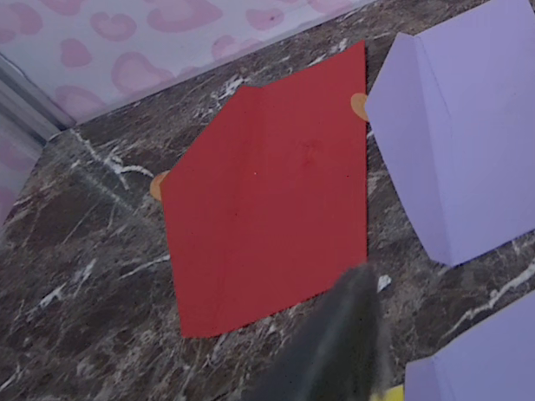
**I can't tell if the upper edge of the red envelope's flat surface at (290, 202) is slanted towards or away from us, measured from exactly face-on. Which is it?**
Away.

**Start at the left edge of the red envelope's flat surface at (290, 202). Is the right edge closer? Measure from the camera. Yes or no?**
Yes.

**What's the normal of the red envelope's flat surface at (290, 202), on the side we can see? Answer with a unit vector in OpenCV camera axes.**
[-0.54, -0.53, -0.65]

